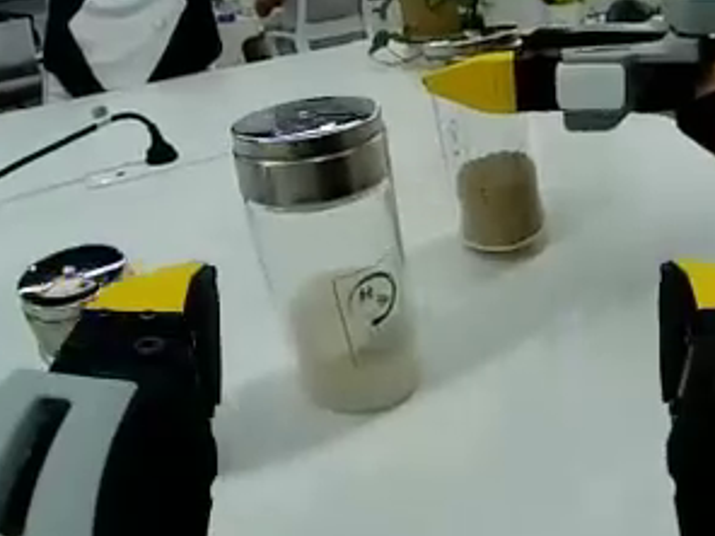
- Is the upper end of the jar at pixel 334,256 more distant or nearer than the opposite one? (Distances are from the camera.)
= Nearer.
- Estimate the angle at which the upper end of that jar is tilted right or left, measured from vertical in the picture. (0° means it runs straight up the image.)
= 10 degrees left.
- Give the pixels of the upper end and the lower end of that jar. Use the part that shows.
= 312,98 and 366,412
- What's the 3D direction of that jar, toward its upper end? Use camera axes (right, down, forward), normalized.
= x=-0.12, y=-0.86, z=-0.49
